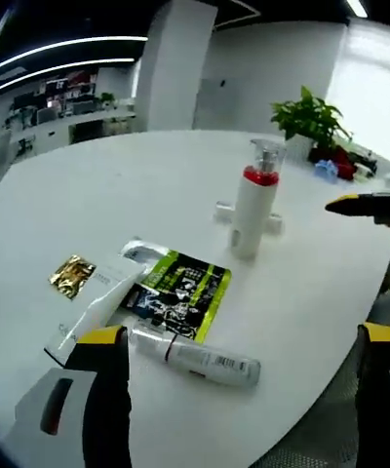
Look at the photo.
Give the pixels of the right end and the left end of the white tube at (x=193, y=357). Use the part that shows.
(x=258, y=376) and (x=130, y=330)
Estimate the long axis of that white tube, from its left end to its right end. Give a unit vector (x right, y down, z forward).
(0.92, 0.25, -0.32)
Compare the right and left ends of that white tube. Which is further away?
left
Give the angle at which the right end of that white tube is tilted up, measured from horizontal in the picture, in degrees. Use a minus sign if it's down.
-20
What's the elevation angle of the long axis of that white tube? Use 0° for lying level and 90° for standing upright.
3 degrees
